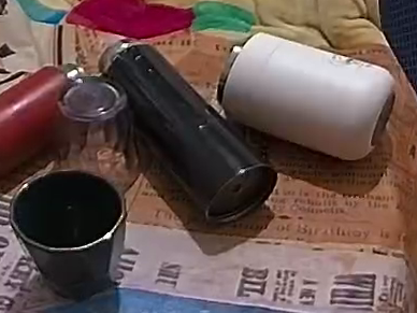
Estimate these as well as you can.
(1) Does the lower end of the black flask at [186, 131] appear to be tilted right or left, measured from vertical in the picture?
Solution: right
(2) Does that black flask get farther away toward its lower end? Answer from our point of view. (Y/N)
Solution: N
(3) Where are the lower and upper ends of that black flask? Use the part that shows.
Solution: [250, 215] and [123, 46]
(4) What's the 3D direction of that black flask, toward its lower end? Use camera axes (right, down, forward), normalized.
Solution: (0.49, 0.67, -0.56)
